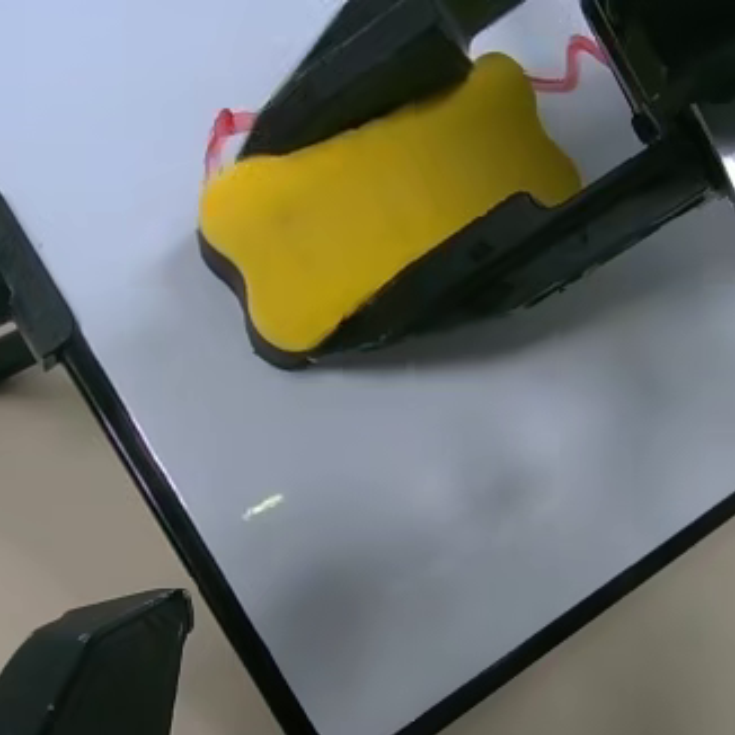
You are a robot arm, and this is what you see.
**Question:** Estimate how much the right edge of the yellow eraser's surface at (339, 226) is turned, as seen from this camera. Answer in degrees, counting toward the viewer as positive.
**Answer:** -5

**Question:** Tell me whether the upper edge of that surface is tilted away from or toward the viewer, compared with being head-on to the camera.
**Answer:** away

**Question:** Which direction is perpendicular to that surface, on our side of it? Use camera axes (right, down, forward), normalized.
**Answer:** [0.12, -0.20, -0.97]

